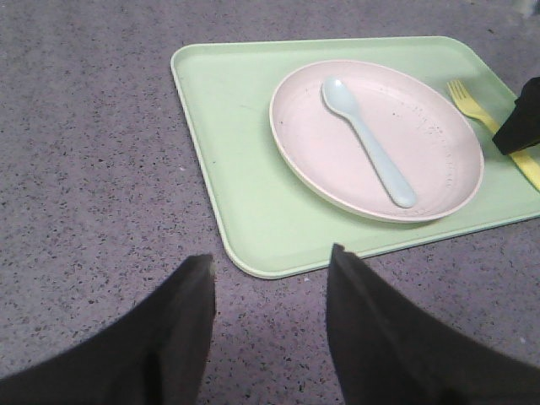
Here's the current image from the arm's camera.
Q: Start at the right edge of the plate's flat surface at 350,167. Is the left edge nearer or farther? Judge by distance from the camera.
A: nearer
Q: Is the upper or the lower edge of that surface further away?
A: the upper edge
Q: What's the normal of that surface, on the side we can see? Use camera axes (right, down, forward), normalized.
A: [0.15, -0.58, -0.80]
